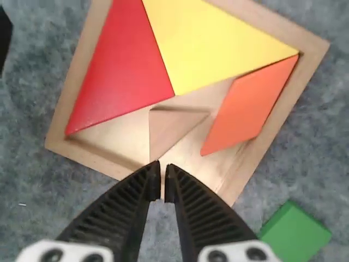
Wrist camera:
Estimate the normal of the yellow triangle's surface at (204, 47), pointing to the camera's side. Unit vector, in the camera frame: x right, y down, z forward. (-0.05, 0.24, -0.97)
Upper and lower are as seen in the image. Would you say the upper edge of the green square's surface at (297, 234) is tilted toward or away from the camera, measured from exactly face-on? Toward.
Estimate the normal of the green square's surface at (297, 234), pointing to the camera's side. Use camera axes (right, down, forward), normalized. (-0.07, 0.21, -0.98)
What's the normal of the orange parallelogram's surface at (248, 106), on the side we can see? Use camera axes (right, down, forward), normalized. (-0.07, 0.31, -0.95)
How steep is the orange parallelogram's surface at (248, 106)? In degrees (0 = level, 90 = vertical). 3°.
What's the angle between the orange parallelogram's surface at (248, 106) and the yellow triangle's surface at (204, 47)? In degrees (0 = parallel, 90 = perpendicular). 4°.
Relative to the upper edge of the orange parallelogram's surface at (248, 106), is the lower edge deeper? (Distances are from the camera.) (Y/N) Y
